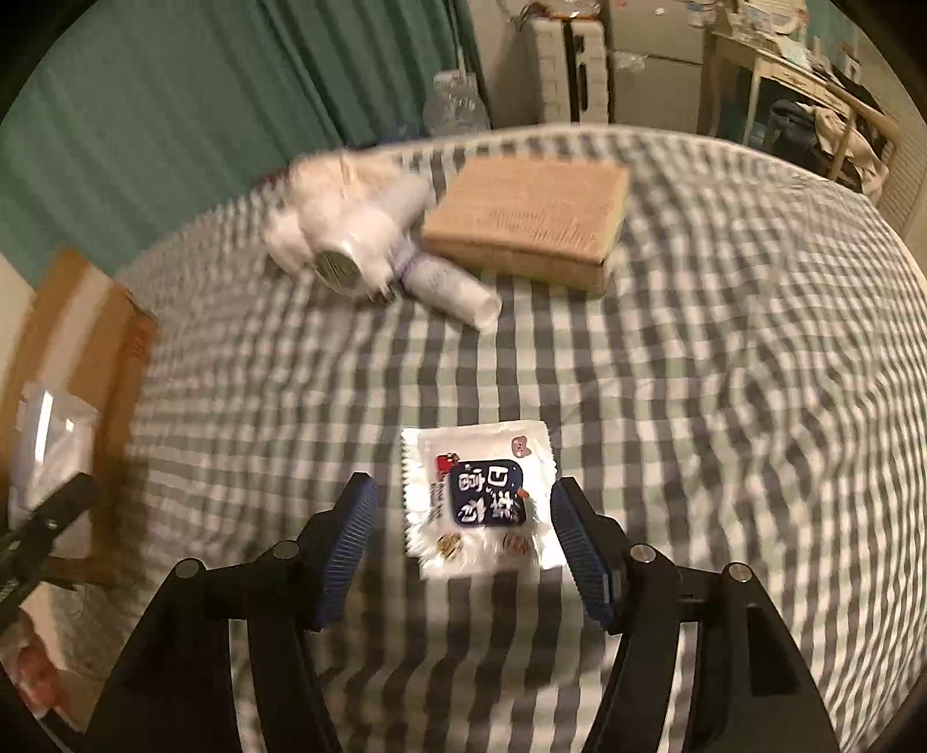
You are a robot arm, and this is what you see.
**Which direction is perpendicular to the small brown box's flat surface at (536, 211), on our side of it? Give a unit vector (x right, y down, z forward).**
[-0.35, -0.32, -0.88]

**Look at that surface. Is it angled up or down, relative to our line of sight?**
up

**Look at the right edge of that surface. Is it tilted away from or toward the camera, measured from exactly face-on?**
toward

